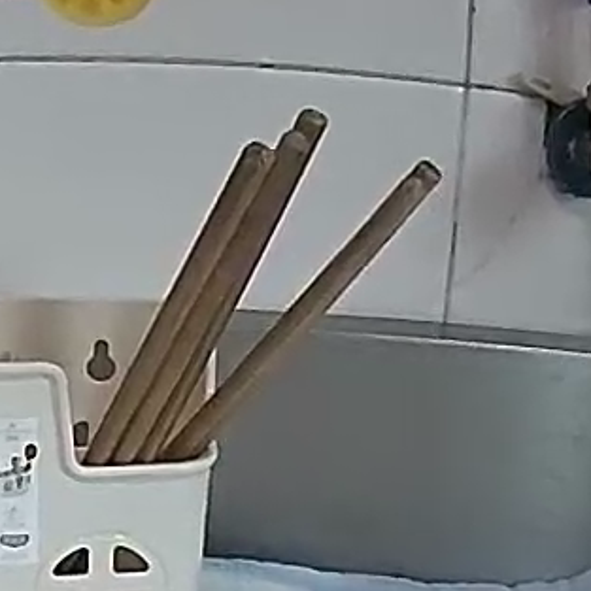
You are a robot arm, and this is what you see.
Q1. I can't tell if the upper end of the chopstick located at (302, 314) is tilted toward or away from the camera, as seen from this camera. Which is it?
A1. Toward the camera.

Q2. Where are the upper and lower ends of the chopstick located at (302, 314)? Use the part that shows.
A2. (434, 167) and (170, 462)

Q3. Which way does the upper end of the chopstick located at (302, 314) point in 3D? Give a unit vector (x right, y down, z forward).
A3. x=0.58, y=-0.66, z=-0.48

